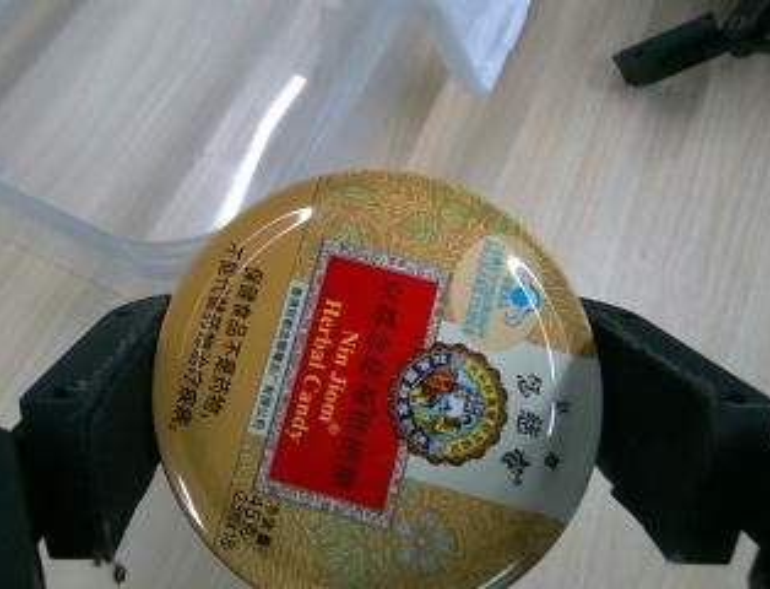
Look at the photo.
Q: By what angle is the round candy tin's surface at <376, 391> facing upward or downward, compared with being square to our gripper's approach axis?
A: 24° up
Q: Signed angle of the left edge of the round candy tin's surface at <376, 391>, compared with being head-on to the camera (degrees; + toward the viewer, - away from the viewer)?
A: 5
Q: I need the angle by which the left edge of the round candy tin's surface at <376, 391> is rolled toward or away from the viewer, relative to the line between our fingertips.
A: 1° away
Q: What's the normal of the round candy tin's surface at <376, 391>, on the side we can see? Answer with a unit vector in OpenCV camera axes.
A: (0.10, -0.11, -0.99)
